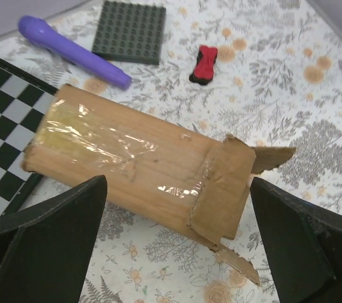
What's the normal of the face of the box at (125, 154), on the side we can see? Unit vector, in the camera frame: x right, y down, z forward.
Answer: [-0.01, -0.30, -0.95]
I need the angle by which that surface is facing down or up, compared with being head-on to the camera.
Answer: 17° up.
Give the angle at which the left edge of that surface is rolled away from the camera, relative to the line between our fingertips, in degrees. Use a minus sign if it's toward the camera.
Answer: -2
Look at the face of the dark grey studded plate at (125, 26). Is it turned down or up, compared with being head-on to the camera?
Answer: Up.
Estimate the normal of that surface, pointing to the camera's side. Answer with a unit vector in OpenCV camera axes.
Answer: [0.02, -0.30, -0.95]
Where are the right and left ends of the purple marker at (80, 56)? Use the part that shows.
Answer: (130, 84) and (19, 20)
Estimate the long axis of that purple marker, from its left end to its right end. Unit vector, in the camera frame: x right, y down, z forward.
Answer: [0.86, 0.51, -0.09]
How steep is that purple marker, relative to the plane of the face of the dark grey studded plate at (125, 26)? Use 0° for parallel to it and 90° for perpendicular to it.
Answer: 3°.
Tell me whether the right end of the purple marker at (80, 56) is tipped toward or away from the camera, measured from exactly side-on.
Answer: Toward.
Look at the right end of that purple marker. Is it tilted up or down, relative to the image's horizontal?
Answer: Down.
